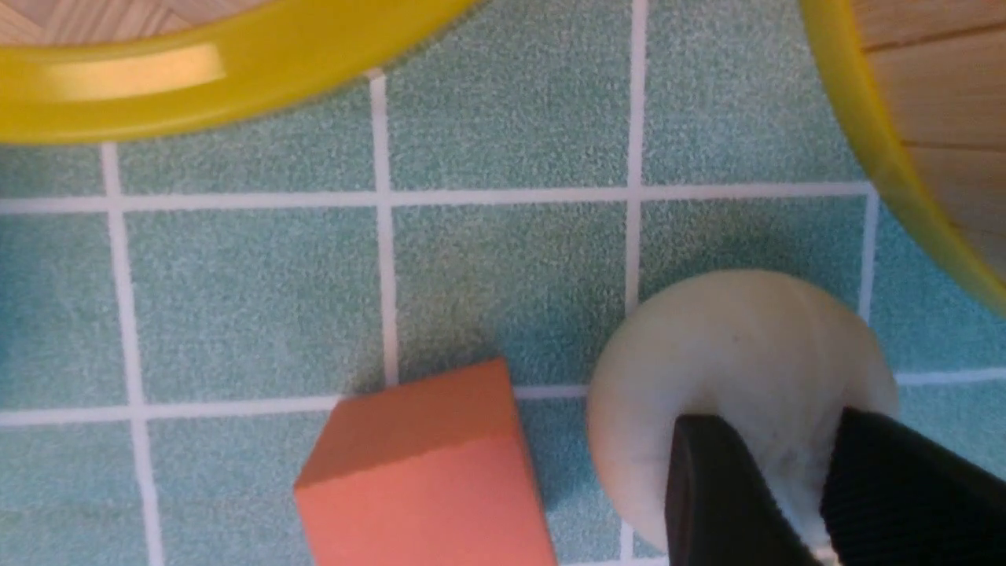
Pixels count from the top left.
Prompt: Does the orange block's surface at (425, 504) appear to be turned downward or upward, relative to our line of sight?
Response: Downward

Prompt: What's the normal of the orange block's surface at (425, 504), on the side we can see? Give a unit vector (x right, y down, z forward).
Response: [0.05, 0.19, -0.98]

